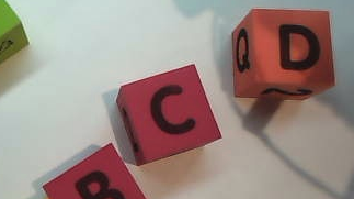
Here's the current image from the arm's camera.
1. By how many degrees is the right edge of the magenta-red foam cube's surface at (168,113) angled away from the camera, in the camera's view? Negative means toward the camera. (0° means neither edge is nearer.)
8
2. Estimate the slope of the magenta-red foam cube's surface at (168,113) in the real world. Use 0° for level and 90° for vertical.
1 degree
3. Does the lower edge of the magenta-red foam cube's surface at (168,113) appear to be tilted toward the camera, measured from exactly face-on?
yes
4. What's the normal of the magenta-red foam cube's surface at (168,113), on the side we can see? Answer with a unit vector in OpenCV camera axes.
(0.15, -0.19, -0.97)
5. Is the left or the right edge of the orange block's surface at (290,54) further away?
right
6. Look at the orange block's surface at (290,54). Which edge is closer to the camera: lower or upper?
lower
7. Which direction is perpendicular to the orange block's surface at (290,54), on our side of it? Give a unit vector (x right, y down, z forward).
(0.15, -0.18, -0.97)
